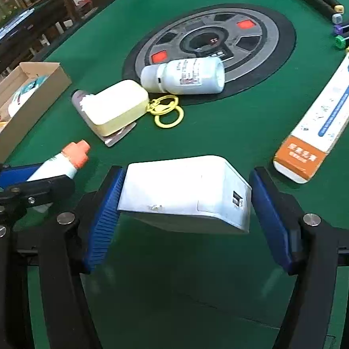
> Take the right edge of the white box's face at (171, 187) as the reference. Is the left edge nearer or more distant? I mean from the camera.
more distant
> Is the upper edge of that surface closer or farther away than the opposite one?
farther away
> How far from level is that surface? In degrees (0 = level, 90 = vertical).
11 deg
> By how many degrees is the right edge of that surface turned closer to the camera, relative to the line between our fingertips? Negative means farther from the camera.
27
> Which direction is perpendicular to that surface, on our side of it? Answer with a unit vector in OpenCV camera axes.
(-0.49, -0.36, -0.79)
